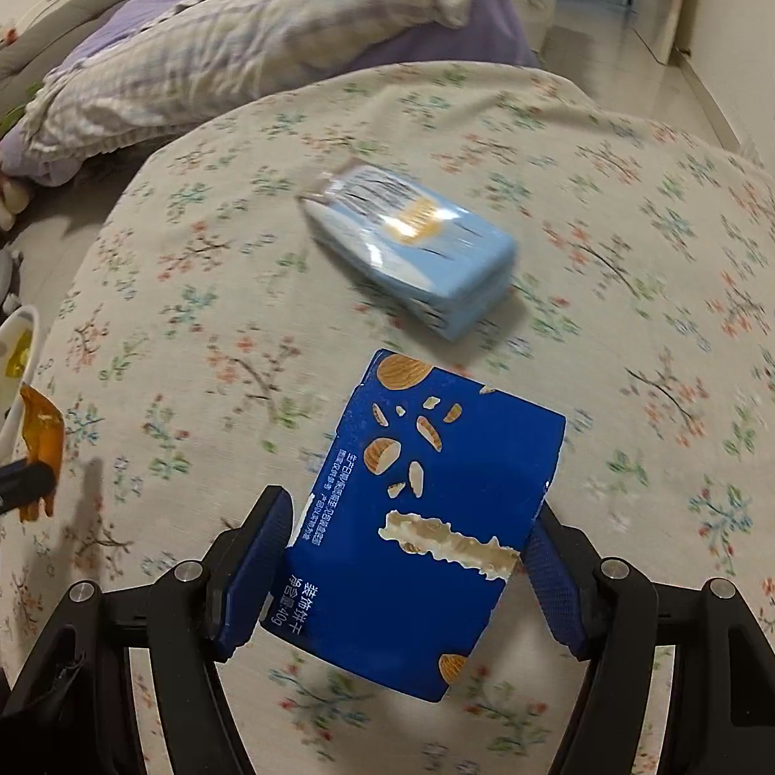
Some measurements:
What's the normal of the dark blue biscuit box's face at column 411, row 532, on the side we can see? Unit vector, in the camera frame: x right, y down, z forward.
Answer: [-0.13, -0.36, -0.92]
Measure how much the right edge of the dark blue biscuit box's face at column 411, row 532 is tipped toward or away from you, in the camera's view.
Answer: 4° toward.
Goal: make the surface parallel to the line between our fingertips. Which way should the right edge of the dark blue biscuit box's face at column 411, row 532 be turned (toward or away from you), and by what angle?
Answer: Turn it 5° away from me.
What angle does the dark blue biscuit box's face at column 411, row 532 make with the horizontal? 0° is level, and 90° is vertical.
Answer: 1°.
